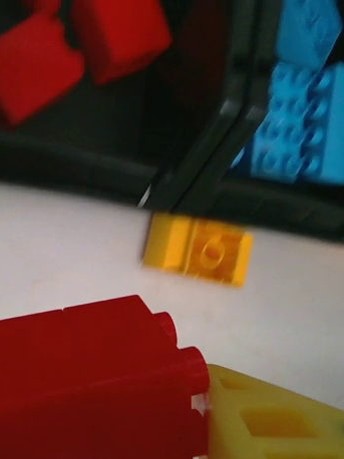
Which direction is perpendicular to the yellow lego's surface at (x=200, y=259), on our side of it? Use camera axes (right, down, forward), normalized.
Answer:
x=0.44, y=0.00, z=-0.90
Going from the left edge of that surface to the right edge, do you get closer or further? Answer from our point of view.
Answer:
Further.
